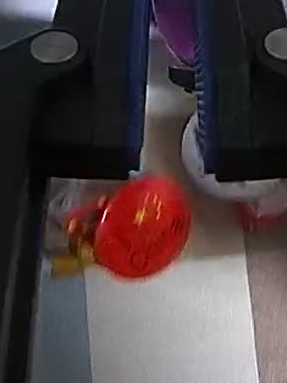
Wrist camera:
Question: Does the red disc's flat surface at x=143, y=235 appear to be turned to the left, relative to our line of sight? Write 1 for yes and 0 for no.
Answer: 0

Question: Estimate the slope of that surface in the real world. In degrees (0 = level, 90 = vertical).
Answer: 25 degrees

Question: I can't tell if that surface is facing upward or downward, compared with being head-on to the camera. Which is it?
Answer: down

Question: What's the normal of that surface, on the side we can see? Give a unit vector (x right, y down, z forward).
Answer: (0.58, 0.25, -0.78)

